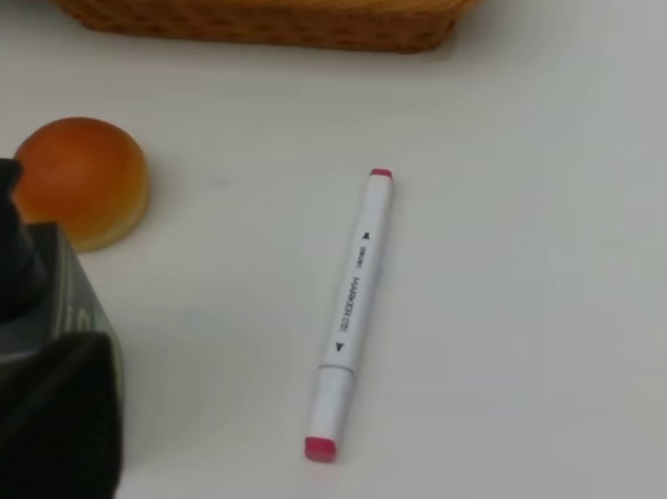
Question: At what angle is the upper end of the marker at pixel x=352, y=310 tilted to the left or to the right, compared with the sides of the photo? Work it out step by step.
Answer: Ends: upper x=385, y=169; lower x=317, y=461
Result: Right by 13 degrees

